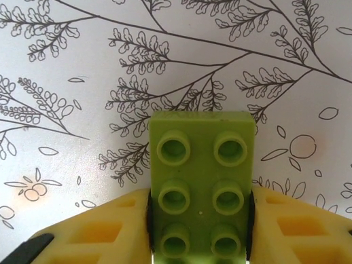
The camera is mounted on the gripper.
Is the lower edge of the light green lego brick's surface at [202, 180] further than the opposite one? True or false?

True

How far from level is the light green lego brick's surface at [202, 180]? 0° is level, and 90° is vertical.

1 deg

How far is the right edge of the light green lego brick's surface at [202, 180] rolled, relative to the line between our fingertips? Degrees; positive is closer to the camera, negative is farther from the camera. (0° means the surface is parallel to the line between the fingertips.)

0

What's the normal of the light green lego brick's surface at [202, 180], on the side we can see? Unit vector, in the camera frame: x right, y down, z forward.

(-0.07, 0.32, -0.94)

